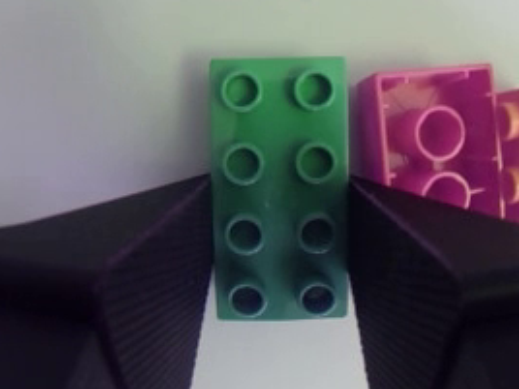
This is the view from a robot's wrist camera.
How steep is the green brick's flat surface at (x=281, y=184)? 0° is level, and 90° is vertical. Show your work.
Normal (right, down, forward): x=-0.06, y=0.21, z=-0.98
Up: x=-0.01, y=0.14, z=-0.99
Result: 5°
